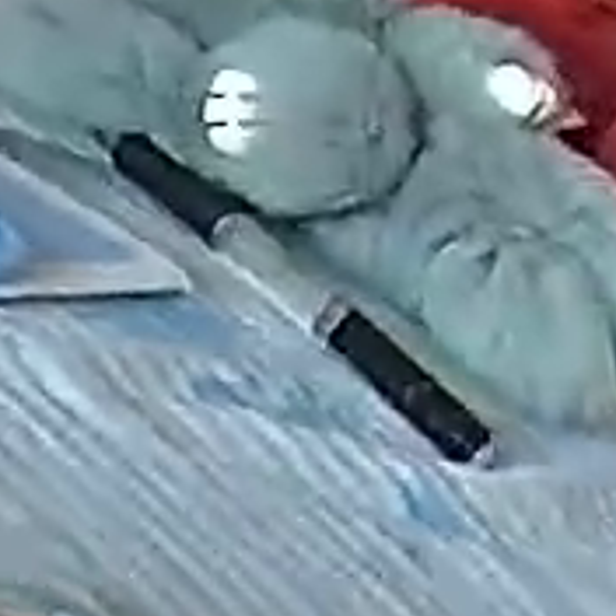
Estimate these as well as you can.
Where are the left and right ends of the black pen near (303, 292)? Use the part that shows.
(114, 136) and (483, 457)
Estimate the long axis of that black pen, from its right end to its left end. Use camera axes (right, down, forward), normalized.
(-0.60, -0.55, 0.58)
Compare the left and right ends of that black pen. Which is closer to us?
the right end
